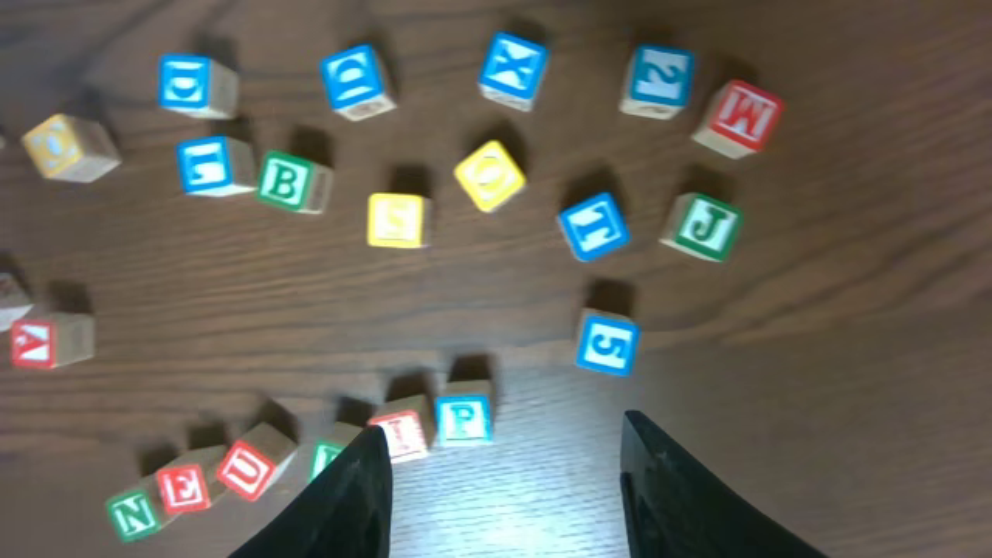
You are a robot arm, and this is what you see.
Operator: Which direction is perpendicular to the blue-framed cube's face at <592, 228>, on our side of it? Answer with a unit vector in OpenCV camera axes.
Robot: (-0.08, 0.10, -0.99)
